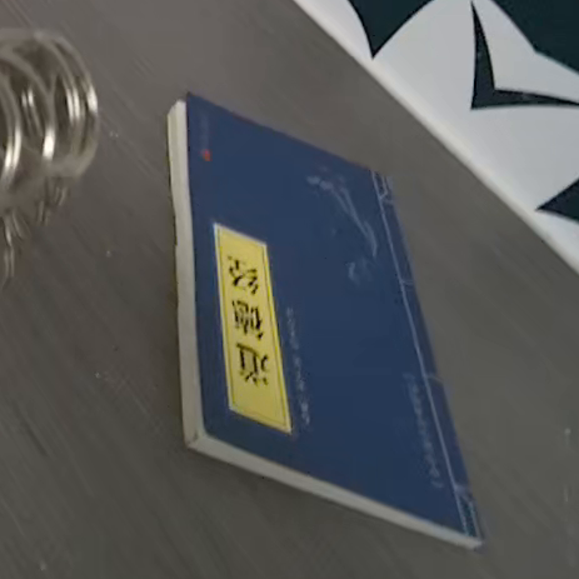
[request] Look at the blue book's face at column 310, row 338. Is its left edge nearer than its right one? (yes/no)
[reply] Yes
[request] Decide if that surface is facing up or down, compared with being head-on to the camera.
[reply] Up
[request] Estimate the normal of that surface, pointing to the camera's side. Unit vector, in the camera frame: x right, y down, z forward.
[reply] (0.57, -0.45, -0.69)
